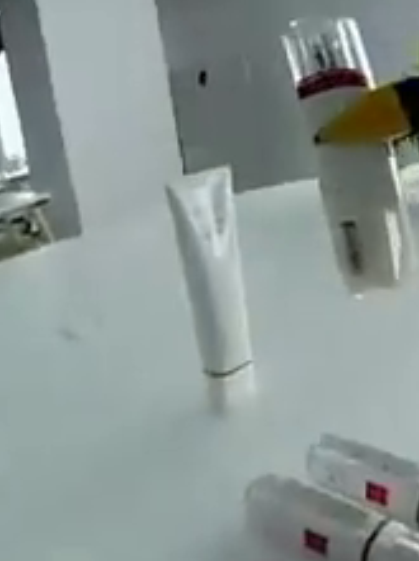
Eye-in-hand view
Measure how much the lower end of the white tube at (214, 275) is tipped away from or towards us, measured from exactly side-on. Away by 17°.
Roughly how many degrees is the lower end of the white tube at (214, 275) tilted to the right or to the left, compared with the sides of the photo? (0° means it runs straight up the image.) Right by 9°.
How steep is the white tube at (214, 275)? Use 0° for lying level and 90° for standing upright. 88°.
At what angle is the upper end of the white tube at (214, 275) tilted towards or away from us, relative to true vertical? Away by 1°.
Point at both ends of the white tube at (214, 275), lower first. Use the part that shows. (231, 382) and (197, 170)
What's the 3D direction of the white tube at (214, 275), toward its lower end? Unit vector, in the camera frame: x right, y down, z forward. x=0.15, y=0.95, z=0.28
